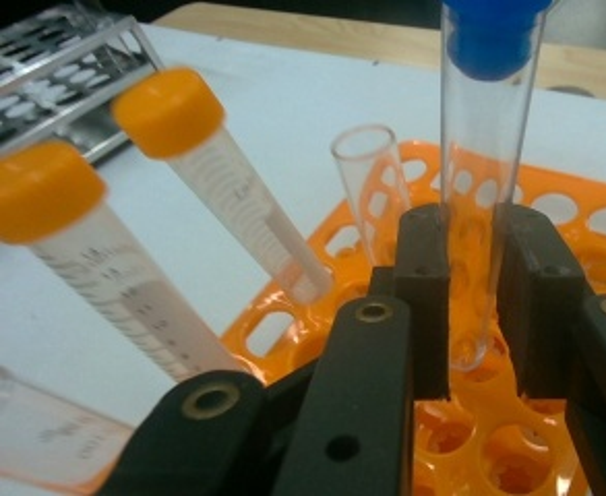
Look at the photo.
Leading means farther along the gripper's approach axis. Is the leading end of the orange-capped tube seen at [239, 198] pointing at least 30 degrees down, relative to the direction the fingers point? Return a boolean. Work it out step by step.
Ends: lower [319, 296]; upper [143, 81]
Axis, upper to lower (right, down, forward): x=0.40, y=0.57, z=0.72
Fingers: x=0.27, y=-0.31, z=0.91
Result: true
